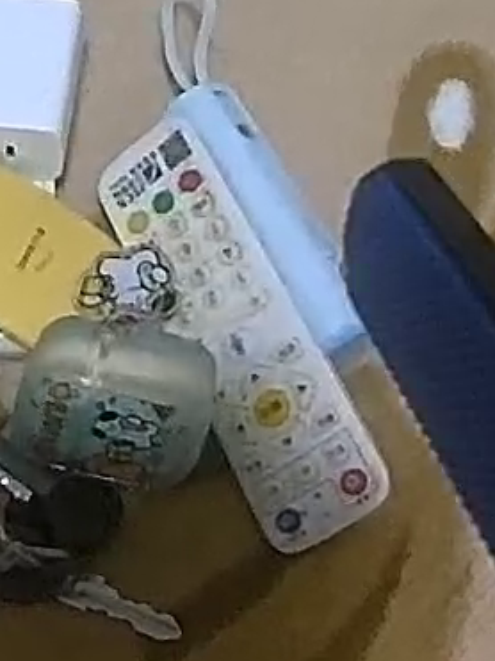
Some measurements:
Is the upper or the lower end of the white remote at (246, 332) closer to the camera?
Lower.
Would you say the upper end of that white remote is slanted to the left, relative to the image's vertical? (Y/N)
Y
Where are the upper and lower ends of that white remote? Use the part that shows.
(145, 131) and (342, 531)
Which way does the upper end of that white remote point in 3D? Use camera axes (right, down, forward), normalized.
x=-0.43, y=-0.86, z=0.27
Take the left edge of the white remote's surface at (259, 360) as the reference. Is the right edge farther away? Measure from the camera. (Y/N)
N
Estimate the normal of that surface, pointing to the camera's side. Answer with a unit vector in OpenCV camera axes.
x=-0.46, y=-0.04, z=-0.89
